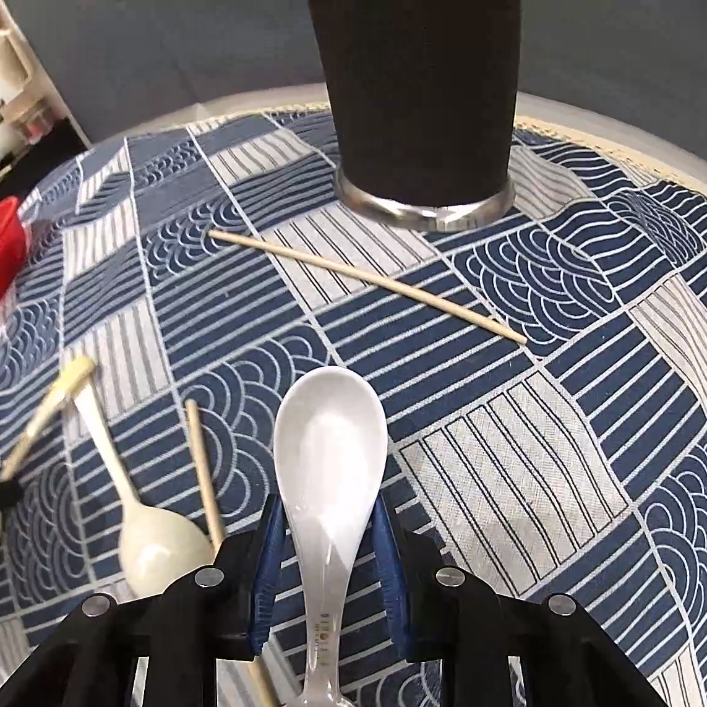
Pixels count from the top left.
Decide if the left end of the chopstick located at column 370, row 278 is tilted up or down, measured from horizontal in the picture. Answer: up
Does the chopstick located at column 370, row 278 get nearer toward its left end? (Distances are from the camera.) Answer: no
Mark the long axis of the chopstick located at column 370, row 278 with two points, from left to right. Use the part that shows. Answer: column 207, row 233 and column 526, row 341
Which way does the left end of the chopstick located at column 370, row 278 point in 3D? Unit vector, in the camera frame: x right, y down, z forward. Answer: (-0.86, -0.37, 0.35)
